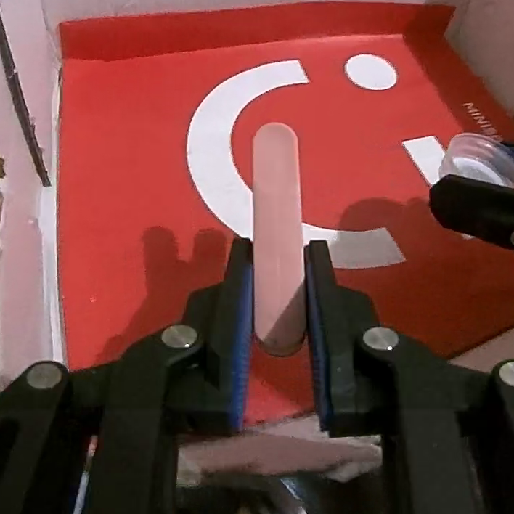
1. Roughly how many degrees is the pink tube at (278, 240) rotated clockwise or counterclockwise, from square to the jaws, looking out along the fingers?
2° CCW.
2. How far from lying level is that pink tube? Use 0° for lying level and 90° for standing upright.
15°.
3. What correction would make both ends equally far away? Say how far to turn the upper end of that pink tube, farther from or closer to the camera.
Turn it 15° closer to the camera.
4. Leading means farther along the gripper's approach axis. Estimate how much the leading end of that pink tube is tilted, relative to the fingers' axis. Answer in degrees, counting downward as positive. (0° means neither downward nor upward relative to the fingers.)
-48
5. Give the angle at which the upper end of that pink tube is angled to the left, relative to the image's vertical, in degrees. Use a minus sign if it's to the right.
1
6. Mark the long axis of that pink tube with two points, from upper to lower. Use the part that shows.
(276, 122) and (281, 357)
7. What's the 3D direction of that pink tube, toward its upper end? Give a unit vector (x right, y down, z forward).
(0.00, -0.98, 0.20)
